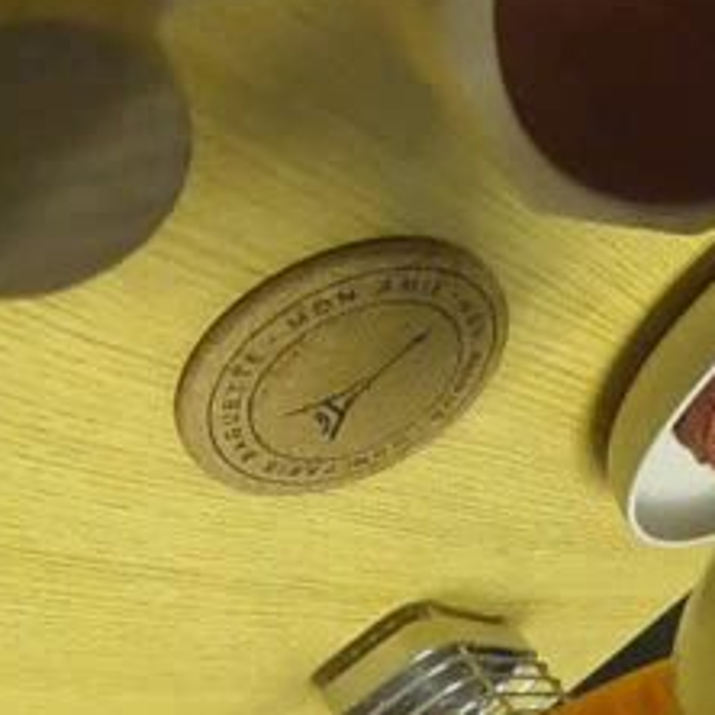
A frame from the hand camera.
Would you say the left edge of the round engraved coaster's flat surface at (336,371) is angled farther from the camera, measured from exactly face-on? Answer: No.
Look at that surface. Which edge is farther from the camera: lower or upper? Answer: The lower edge.
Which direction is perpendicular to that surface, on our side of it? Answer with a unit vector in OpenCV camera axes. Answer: [0.35, 0.66, -0.67]
